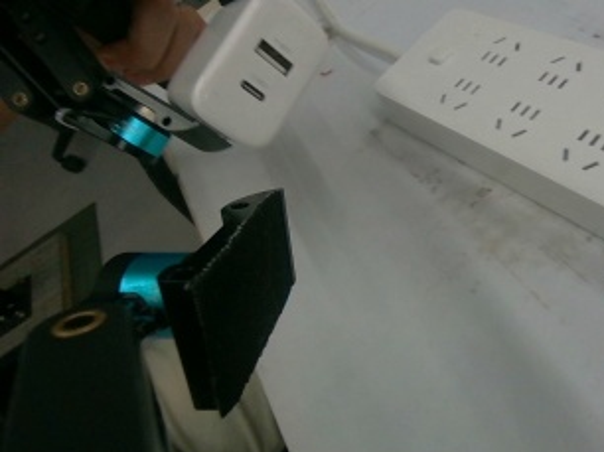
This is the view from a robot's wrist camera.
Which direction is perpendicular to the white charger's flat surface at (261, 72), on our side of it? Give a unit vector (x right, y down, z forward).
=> x=0.21, y=0.21, z=-0.96
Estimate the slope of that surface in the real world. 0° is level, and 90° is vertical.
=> 62°
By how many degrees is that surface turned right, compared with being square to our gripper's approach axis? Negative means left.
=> 26
